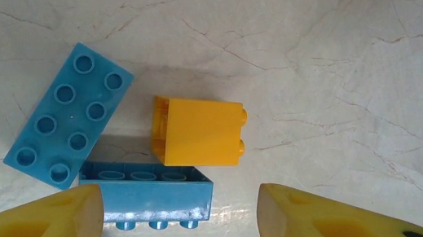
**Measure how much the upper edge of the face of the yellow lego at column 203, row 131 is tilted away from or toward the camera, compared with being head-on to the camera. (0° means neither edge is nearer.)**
10° toward the camera

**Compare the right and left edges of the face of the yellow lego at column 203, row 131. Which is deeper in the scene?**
the right edge

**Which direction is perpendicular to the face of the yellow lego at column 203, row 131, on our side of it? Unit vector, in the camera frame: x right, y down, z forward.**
x=0.38, y=0.12, z=-0.92

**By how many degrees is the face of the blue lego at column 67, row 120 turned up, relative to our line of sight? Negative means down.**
-6

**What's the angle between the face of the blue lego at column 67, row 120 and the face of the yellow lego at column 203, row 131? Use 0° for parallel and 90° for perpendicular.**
3°

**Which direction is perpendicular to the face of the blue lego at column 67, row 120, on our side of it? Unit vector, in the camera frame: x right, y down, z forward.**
x=0.42, y=0.09, z=-0.90

